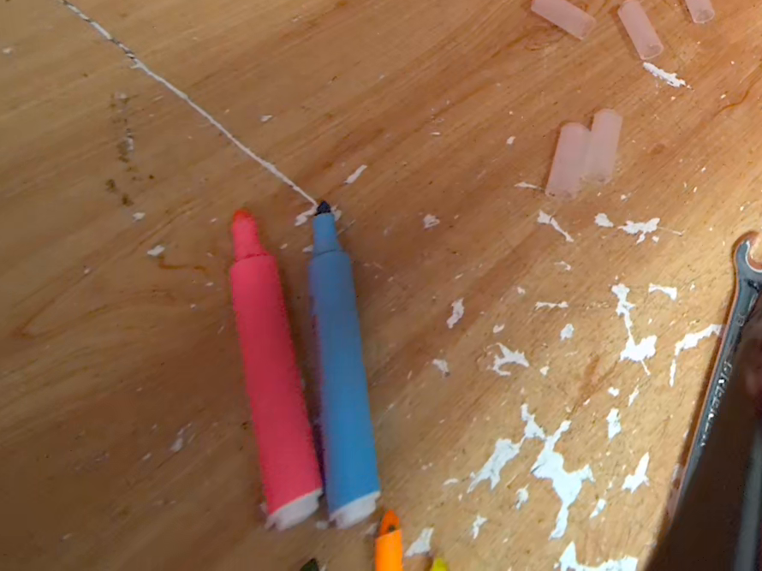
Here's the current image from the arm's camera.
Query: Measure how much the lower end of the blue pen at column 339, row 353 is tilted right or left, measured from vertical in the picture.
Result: 6° right.
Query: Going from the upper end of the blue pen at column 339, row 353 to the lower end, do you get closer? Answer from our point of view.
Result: Yes.
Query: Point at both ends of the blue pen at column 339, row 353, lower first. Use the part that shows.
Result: column 357, row 523 and column 322, row 201
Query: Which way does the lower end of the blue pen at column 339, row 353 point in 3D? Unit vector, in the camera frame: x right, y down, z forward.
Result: x=0.21, y=0.92, z=-0.33
